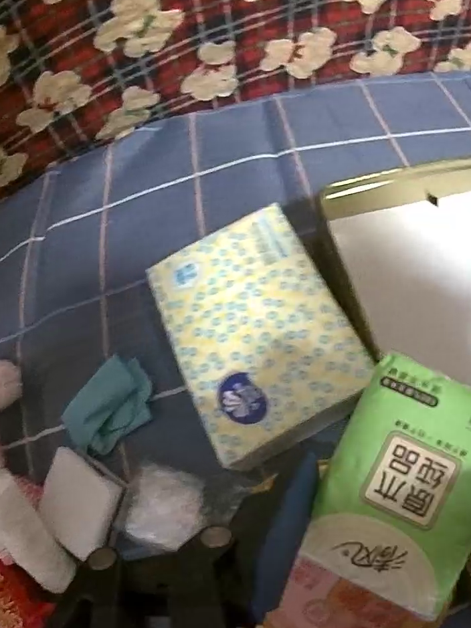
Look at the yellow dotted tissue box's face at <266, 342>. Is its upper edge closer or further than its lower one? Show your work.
Normal (right, down, forward): x=-0.24, y=-0.40, z=-0.88
Result: further
